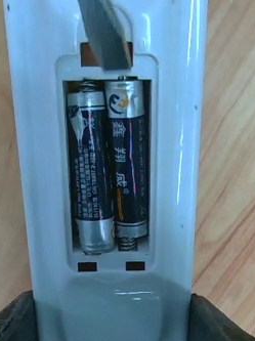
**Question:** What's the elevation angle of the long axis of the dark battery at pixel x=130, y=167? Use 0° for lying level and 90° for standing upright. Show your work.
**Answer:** Ends: upper x=125, y=79; lower x=134, y=250
Axis, lower to upper (right, down, forward): x=-0.06, y=-0.98, z=-0.19
Up: x=0.07, y=0.15, z=-0.99
Result: 2 deg

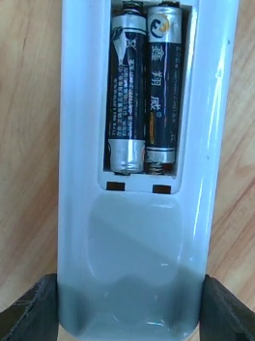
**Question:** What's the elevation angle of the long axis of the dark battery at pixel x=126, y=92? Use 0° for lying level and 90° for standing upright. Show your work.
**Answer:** Ends: lower x=125, y=173; upper x=128, y=2
Axis, upper to lower (right, down, forward): x=-0.02, y=1.00, z=0.10
Up: x=0.07, y=0.14, z=-0.99
Result: 3 deg

